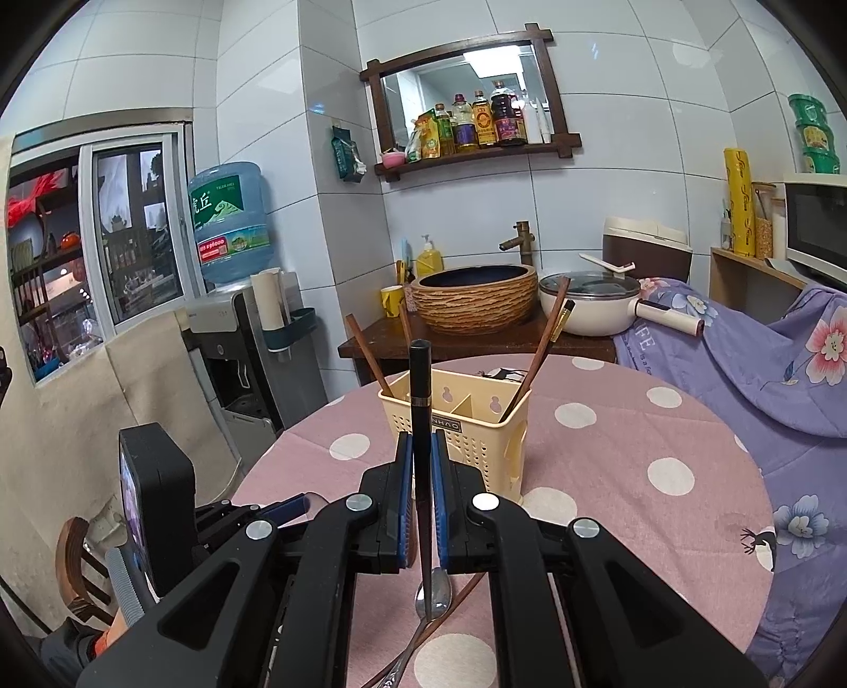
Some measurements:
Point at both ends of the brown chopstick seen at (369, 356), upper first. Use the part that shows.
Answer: (348, 314) and (391, 398)
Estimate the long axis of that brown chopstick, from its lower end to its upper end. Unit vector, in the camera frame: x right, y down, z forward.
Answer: (-0.43, -0.89, -0.17)
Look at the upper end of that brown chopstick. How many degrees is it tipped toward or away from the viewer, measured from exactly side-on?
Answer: 8 degrees toward.
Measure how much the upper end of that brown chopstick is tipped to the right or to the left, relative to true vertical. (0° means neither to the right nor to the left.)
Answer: 14 degrees left.
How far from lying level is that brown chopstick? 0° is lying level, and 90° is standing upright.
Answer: 72 degrees.
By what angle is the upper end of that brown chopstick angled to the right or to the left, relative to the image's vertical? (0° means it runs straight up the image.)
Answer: 27 degrees left.
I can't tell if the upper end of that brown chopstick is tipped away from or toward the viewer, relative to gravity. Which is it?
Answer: Away.
